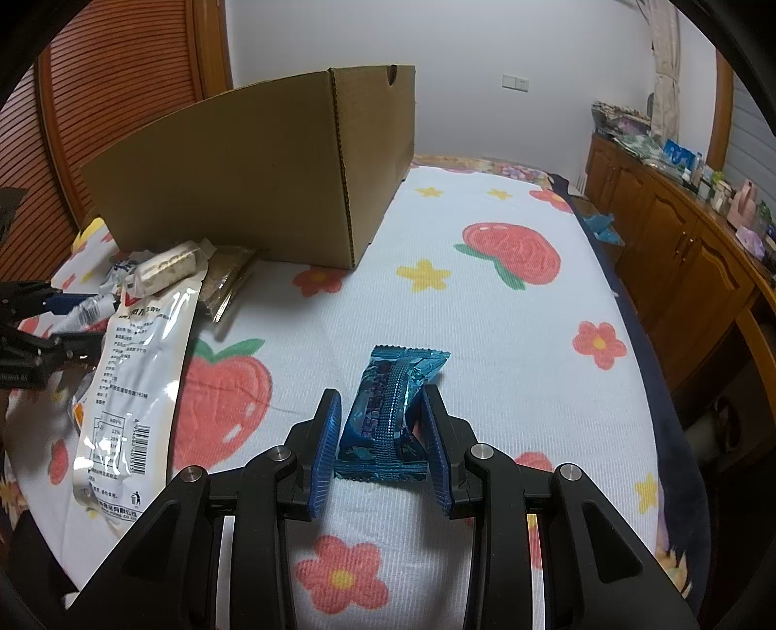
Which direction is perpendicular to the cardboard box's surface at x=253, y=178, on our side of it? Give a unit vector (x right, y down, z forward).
x=-0.22, y=0.75, z=-0.62

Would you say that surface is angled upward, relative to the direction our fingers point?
No.

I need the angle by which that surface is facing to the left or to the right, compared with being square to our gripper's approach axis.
Left by 17°.

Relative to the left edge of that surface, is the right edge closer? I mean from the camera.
Yes.

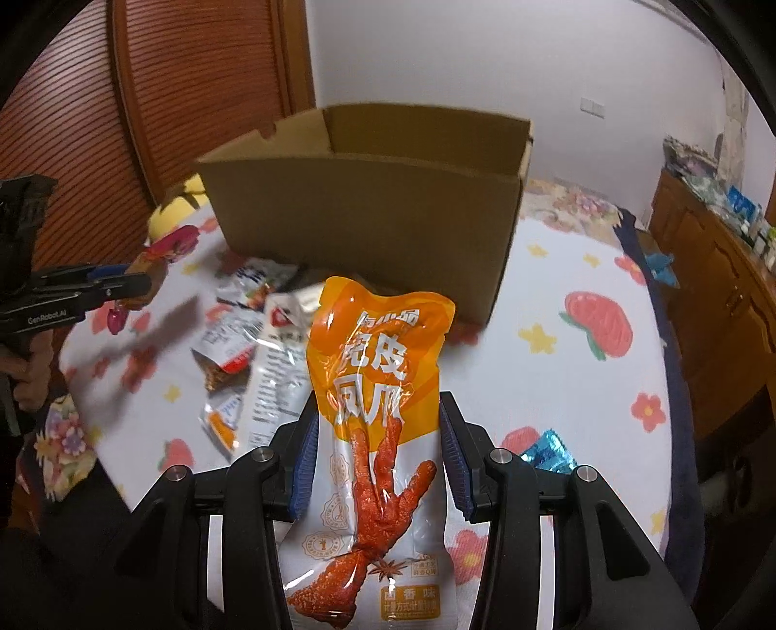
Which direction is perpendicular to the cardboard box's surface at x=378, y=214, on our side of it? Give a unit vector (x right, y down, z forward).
x=-0.43, y=0.71, z=-0.56

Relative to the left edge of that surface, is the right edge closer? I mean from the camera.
Yes.

